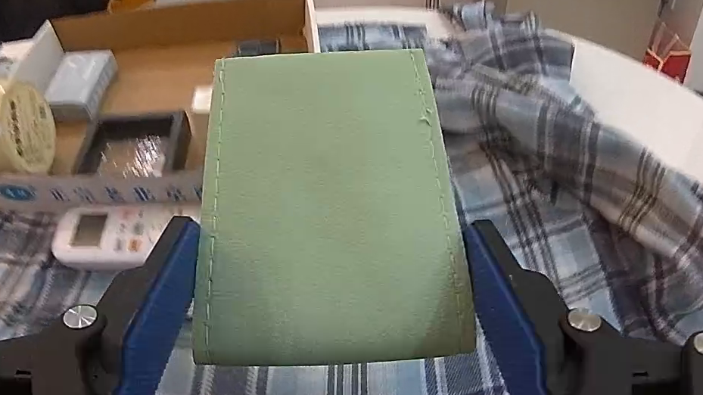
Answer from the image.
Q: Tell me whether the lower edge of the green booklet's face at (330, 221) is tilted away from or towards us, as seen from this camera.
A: Towards
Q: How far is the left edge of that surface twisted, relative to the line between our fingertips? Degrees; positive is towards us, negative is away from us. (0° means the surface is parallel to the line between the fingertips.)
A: -1
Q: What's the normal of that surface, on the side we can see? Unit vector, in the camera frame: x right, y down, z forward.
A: (0.02, -0.37, -0.93)
